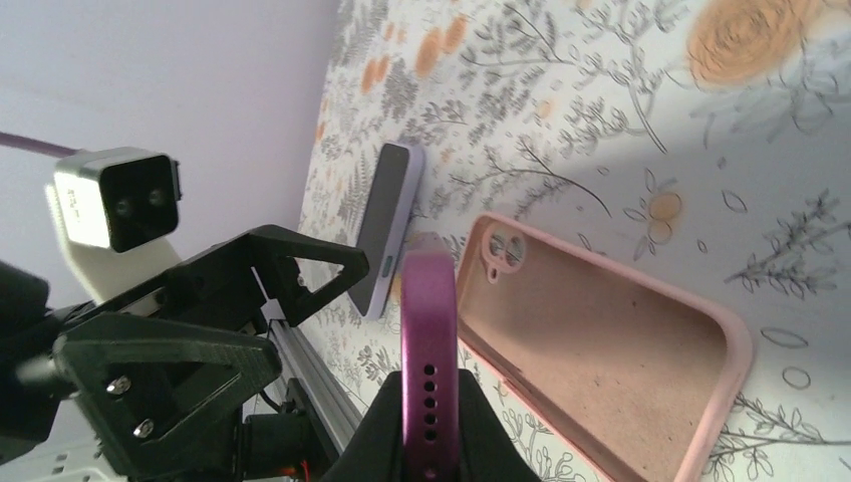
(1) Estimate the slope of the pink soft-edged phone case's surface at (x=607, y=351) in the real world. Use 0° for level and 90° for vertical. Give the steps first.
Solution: Normal (right, down, forward): x=-0.85, y=-0.14, z=-0.50
Up: x=-0.86, y=-0.15, z=-0.49
Result: 1 deg.
